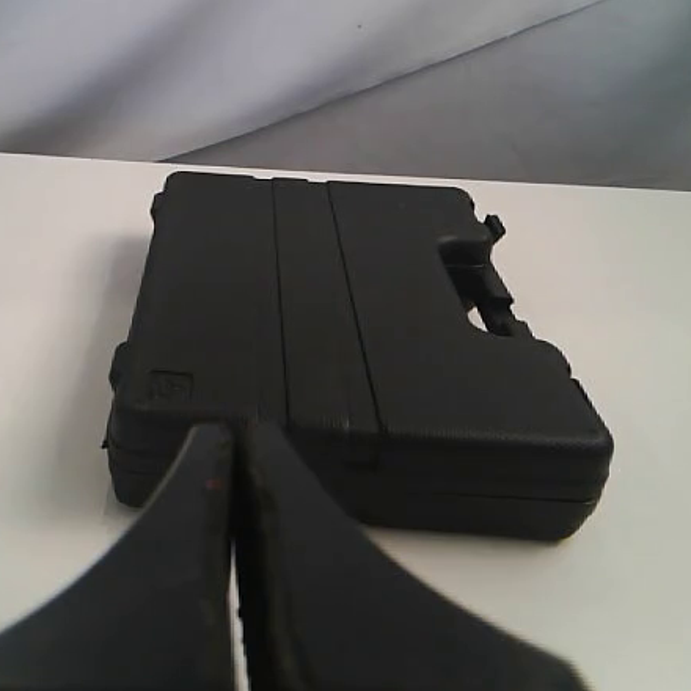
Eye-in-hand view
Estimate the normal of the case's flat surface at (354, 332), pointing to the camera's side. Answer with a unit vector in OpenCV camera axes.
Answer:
x=0.16, y=-0.80, z=-0.57
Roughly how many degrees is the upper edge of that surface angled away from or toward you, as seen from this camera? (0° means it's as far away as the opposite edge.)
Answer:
Away by 56°.
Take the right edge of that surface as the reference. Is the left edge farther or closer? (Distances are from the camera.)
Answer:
Closer.
